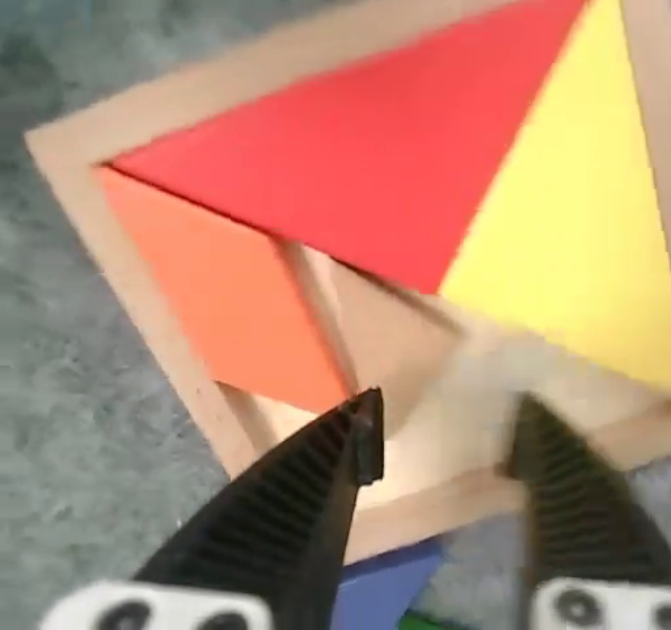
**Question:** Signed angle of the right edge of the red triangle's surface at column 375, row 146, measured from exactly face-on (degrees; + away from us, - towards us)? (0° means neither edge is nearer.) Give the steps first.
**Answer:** Normal (right, down, forward): (-0.06, 0.34, -0.94)
Result: 0

